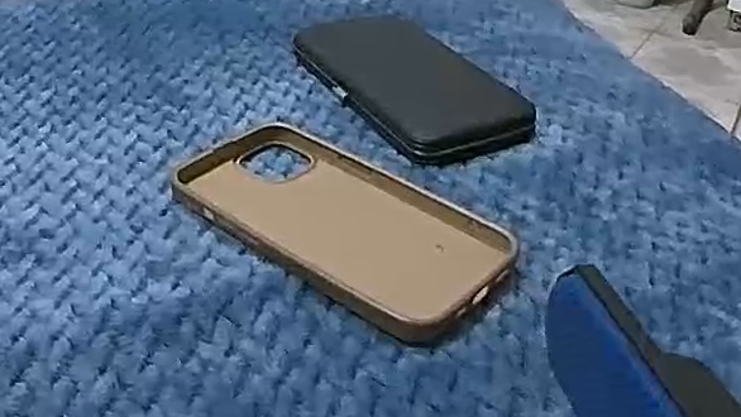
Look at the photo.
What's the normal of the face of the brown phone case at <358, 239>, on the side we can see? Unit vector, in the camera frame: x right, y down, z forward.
[0.08, -0.82, -0.56]
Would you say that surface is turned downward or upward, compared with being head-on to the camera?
Upward.
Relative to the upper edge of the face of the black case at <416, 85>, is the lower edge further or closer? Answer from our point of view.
Closer.
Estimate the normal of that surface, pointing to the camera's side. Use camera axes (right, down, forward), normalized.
[0.06, -0.80, -0.60]
